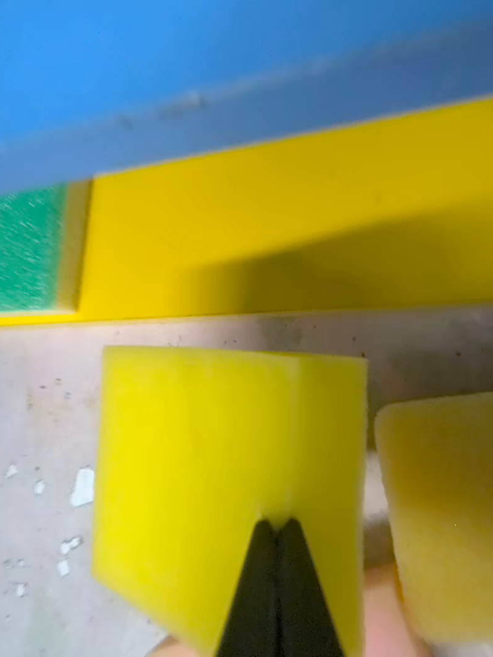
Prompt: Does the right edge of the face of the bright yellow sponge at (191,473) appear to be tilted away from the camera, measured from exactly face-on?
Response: no

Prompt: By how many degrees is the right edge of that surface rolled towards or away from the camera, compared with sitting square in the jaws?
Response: 42° towards the camera

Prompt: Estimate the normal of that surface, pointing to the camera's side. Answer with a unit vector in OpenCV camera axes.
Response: (-0.71, -0.08, -0.70)

